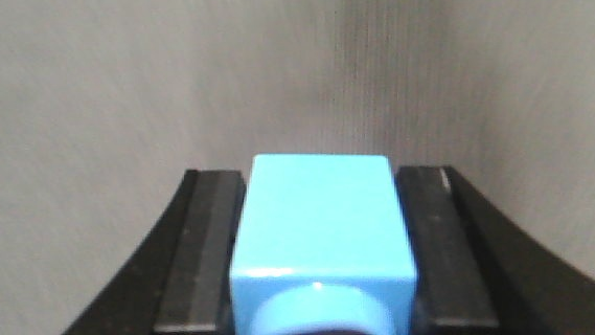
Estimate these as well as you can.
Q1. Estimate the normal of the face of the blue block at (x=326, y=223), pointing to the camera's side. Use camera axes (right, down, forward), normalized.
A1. (0.03, -0.80, -0.60)

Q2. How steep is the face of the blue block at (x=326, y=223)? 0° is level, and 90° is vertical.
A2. 61 degrees

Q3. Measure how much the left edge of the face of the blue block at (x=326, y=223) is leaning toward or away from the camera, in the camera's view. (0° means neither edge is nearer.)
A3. 5 degrees toward

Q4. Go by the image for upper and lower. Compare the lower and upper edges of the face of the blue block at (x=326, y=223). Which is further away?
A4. upper

